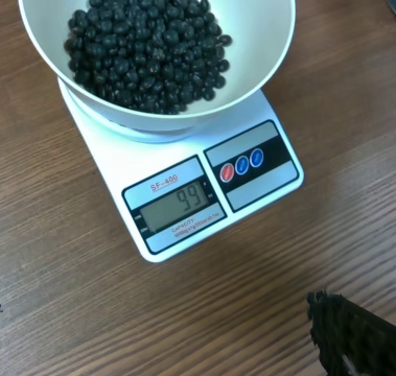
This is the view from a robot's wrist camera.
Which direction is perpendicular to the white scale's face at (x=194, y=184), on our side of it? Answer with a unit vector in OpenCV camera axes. (0.26, -0.10, -0.96)
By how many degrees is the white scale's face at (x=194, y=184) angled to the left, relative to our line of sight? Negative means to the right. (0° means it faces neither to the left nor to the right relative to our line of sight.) -15
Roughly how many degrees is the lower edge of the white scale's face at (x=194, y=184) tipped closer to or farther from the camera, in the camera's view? closer to the camera by 7°
